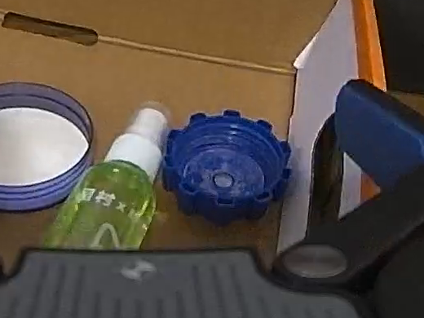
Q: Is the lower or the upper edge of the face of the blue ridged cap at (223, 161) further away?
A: upper
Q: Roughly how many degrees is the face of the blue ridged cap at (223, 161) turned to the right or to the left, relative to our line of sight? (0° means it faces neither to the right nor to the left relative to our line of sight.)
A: right by 11°
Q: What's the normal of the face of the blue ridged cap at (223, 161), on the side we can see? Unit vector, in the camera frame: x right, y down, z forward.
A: [0.14, -0.60, -0.79]
